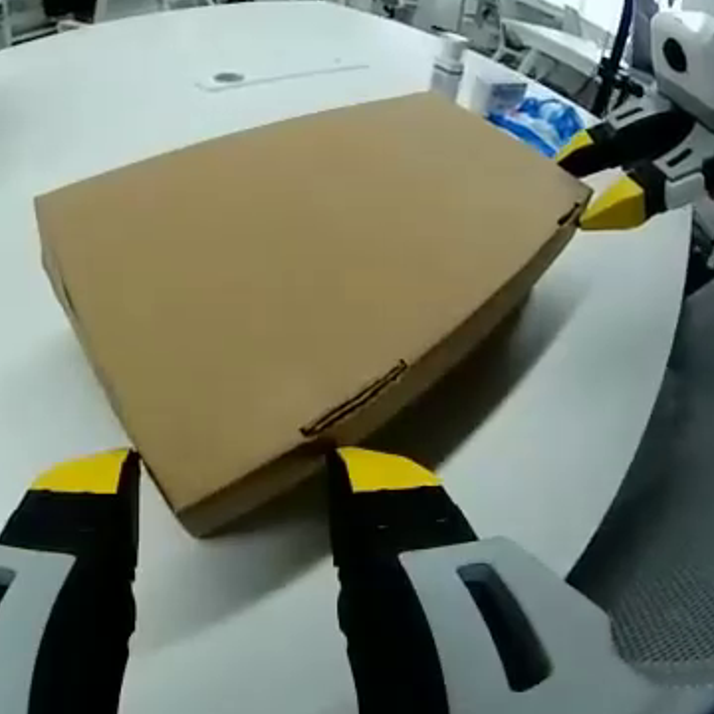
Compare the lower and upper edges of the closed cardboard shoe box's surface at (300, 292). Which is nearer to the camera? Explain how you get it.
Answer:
Normal (right, down, forward): [0.22, -0.54, -0.81]
Result: Lower.
